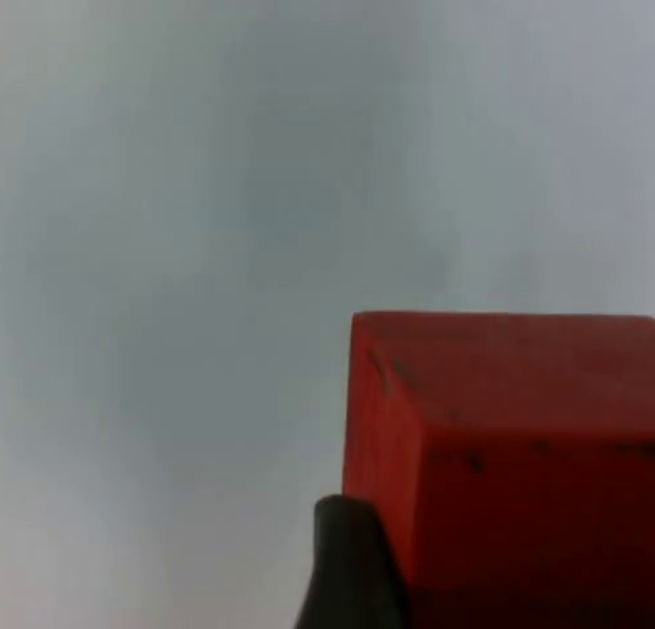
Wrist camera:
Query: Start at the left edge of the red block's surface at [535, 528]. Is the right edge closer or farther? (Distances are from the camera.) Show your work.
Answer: Normal (right, down, forward): x=0.08, y=0.22, z=-0.97
Result: Farther.
